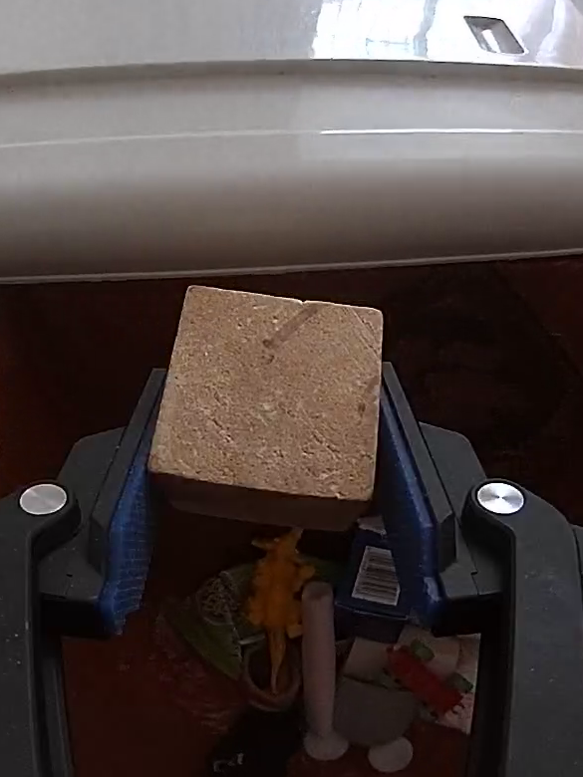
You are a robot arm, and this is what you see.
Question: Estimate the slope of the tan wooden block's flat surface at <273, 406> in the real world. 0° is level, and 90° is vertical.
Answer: 6 degrees

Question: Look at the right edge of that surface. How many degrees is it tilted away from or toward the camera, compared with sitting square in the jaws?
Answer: away by 2 degrees

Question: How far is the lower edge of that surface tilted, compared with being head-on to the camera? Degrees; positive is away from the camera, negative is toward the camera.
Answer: -24

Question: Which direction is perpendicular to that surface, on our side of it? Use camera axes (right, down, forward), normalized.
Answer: x=0.07, y=-0.44, z=-0.90

